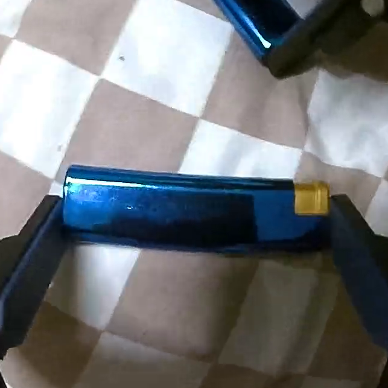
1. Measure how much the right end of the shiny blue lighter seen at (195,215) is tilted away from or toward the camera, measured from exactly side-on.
Away from the camera by 6°
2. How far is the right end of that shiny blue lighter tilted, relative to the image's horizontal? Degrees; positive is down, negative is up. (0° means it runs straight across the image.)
3
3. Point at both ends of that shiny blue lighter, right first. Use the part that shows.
(329,217) and (62,202)
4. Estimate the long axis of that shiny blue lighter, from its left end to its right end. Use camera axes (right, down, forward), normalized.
(0.99, 0.06, 0.08)
